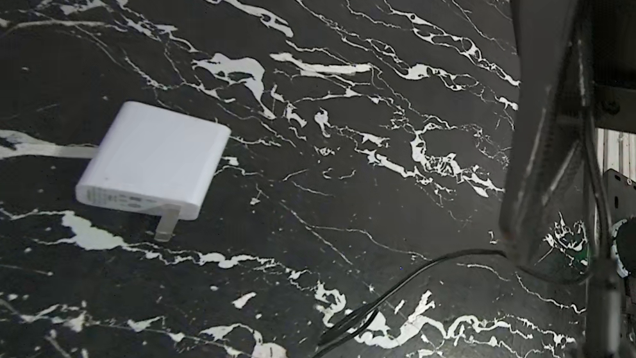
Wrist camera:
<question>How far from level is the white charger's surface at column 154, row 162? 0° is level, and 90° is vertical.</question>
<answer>2 deg</answer>
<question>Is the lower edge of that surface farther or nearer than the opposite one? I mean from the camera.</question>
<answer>nearer</answer>
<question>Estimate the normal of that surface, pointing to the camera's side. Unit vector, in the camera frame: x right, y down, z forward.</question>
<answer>(0.20, -0.37, -0.91)</answer>
